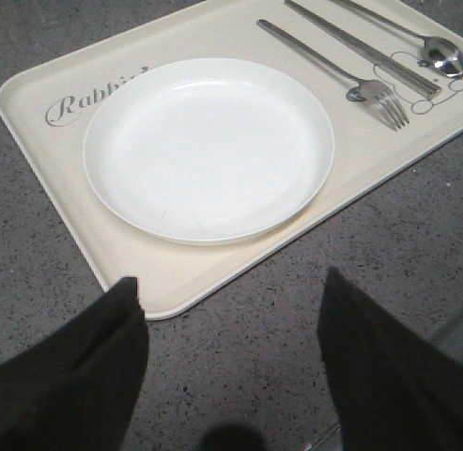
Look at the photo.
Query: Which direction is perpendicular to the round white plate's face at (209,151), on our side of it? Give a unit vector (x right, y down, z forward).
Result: (-0.04, -0.54, -0.84)
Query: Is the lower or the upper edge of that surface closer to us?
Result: Lower
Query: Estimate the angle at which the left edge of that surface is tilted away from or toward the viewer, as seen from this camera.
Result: Away by 5°
